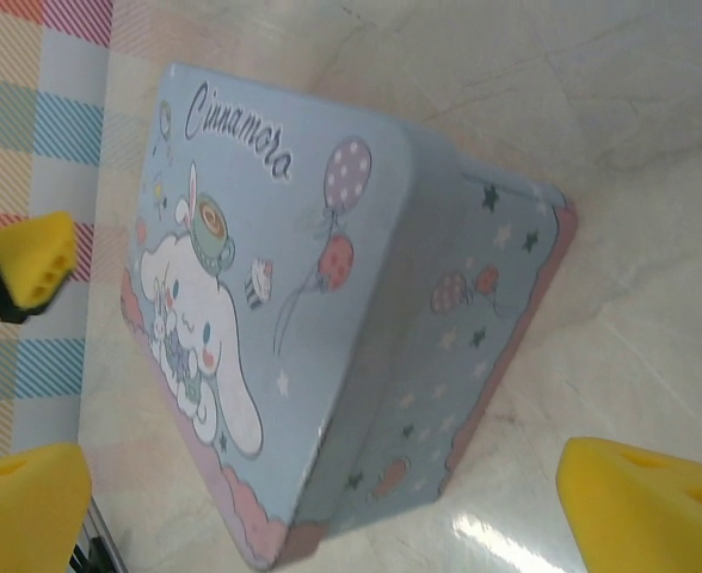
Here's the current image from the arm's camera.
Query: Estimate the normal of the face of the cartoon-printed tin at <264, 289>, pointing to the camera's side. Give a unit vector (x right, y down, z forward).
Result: x=-0.74, y=-0.03, z=-0.67
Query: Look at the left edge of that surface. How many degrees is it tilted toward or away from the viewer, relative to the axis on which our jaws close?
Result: Away from the viewer by 51 deg.
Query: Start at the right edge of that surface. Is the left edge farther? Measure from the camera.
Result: Yes.
